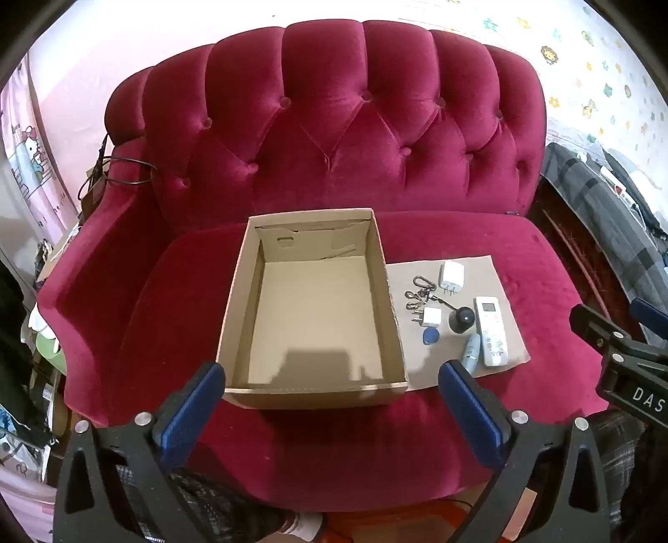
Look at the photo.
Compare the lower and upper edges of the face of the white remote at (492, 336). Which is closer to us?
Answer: lower
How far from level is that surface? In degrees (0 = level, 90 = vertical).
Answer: 4 degrees
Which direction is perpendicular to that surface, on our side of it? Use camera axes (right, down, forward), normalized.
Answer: (-0.11, -0.65, -0.75)
